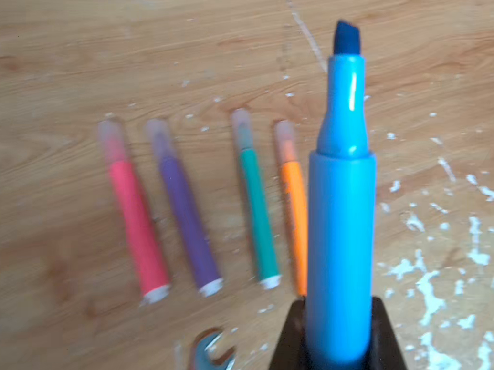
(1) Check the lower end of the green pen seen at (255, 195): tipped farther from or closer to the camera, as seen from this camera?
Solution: Closer to the camera
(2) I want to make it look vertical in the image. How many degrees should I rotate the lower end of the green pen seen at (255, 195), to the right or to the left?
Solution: Turn it to the left by 10°
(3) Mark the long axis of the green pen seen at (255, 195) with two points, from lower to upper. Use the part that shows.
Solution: (271, 288) and (239, 108)
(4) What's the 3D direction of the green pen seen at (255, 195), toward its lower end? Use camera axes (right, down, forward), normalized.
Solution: [0.18, 0.93, -0.32]
